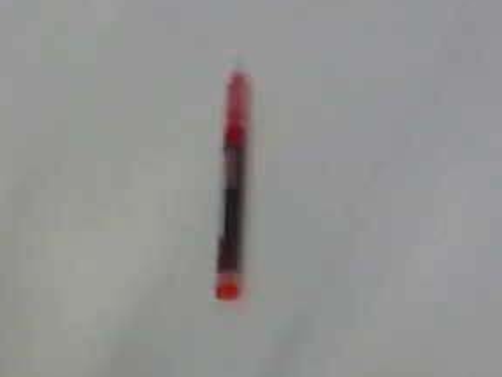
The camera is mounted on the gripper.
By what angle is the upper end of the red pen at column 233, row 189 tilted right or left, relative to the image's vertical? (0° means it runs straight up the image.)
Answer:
3° right.
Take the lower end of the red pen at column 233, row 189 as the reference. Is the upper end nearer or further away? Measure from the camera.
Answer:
Further away.
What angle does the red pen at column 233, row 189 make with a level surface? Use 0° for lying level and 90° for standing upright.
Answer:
0°.
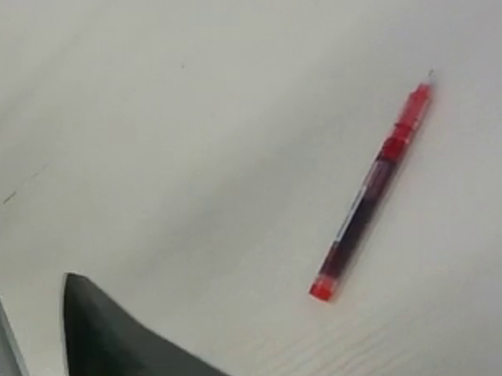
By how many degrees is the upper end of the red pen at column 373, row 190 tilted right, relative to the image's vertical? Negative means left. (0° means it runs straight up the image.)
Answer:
27
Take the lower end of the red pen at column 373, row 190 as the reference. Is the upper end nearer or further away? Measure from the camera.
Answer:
Further away.
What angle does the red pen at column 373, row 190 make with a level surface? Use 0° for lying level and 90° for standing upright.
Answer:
1°.
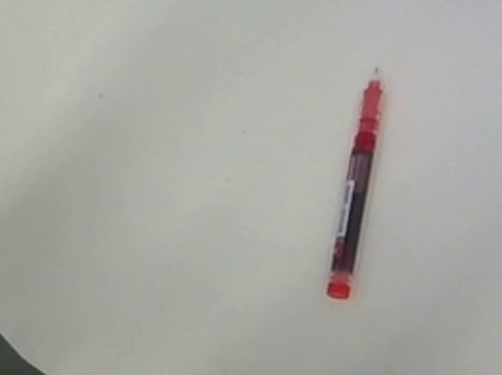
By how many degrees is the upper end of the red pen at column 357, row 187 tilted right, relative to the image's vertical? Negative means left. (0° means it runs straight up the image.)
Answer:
10
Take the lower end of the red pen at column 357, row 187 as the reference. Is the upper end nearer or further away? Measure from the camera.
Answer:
Further away.
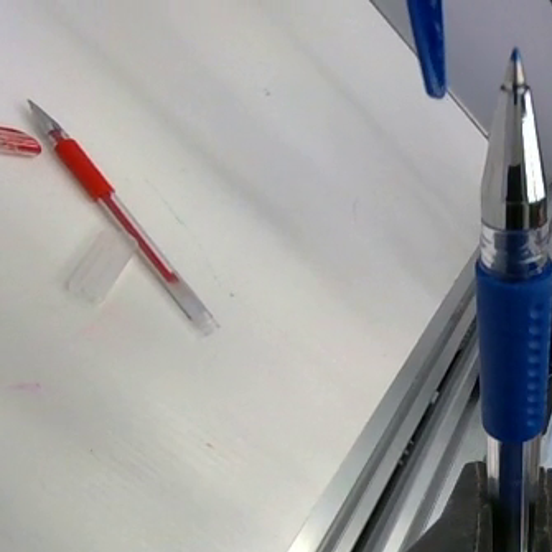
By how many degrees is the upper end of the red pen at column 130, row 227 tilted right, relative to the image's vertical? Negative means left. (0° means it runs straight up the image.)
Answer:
-39
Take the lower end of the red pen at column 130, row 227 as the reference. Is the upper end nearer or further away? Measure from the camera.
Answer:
Further away.
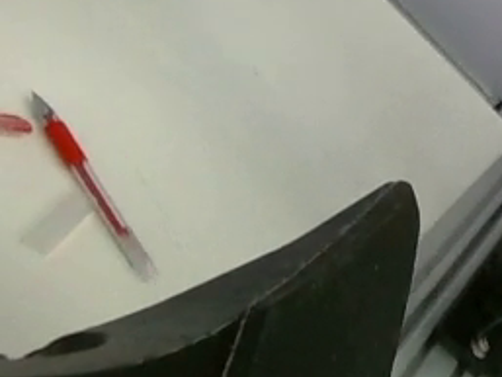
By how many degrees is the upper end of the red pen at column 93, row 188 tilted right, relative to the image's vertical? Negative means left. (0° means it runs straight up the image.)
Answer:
-33
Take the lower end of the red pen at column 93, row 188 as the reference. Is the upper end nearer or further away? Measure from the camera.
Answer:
Further away.
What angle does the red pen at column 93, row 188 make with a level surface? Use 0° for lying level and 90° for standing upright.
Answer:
2°.
